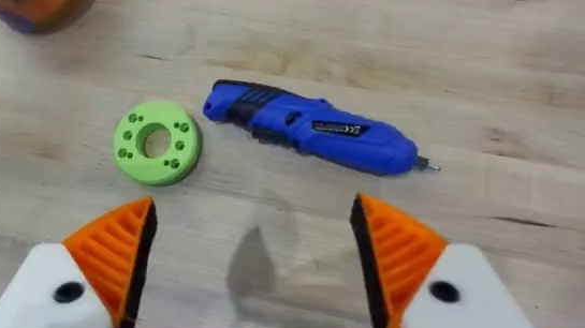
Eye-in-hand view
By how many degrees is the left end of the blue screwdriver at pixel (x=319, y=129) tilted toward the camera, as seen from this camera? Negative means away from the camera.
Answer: -7
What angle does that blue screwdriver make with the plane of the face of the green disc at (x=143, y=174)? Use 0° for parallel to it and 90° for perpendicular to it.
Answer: 2°
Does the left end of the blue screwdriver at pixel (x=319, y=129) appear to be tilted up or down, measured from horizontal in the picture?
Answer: Up
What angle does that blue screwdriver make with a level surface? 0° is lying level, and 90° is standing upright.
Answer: 2°
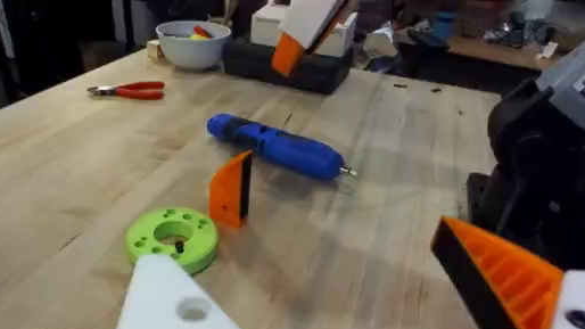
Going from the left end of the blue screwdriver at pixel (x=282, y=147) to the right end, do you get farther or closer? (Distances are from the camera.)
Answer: Closer
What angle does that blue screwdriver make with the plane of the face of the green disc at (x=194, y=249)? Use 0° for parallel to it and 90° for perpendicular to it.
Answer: 0°
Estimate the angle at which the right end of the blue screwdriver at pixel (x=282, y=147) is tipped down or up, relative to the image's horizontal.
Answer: 22° down
